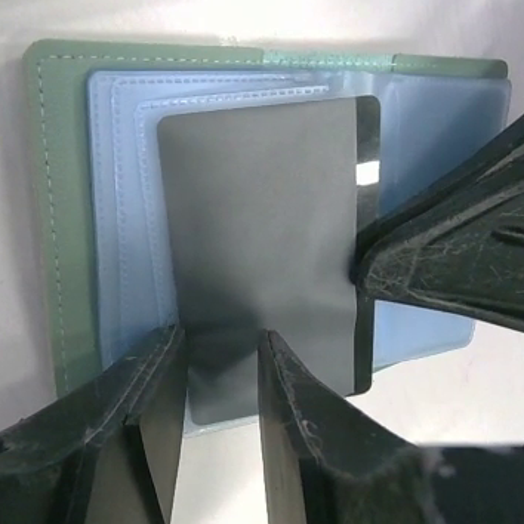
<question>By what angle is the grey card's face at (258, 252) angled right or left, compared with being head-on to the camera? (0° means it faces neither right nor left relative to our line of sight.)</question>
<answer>Right by 25°.</answer>
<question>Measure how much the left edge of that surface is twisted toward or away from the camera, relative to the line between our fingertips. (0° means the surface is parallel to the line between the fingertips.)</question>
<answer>Toward the camera by 22°.</answer>
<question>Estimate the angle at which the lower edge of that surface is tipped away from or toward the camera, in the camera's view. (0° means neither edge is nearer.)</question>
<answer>Away from the camera by 16°.</answer>
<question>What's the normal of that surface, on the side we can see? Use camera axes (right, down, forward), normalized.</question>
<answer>[0.41, 0.26, -0.87]</answer>
